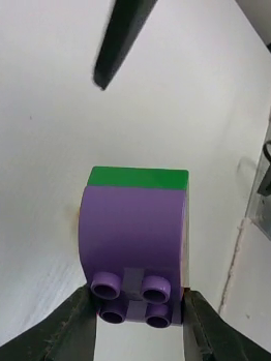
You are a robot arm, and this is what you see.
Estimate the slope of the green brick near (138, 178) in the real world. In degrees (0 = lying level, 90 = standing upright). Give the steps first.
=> Ends: right (187, 181); left (88, 175)
Axis, left to right (right, down, forward): [0.98, 0.06, -0.18]
Up: [0.63, -0.32, -0.70]
Result: 47°.
